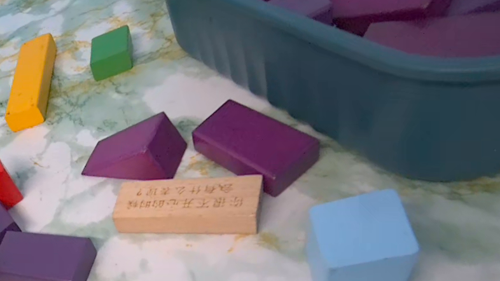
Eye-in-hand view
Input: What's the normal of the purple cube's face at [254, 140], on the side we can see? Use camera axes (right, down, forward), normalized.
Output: [-0.03, -0.73, -0.68]
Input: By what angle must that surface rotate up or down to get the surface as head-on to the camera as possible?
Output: turn it down by 47°
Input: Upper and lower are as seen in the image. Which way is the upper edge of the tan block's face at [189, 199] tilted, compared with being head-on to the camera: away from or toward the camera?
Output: away from the camera
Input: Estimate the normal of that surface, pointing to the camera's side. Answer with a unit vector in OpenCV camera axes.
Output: [-0.07, -0.75, -0.66]
